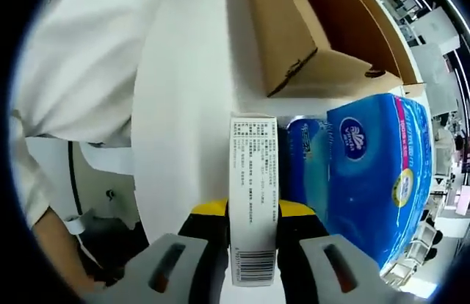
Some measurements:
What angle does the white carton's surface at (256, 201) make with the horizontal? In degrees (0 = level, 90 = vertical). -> 10 deg
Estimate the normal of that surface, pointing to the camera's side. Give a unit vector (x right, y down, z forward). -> [-0.02, -0.10, -1.00]
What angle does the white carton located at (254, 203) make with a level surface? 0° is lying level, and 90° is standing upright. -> 6 deg
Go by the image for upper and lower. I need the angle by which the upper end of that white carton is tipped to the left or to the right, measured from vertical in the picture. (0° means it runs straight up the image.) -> 1 deg left
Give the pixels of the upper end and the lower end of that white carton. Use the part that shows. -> (253, 116) and (254, 287)
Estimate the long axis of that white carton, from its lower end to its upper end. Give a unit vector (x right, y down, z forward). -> [0.00, -1.00, 0.09]
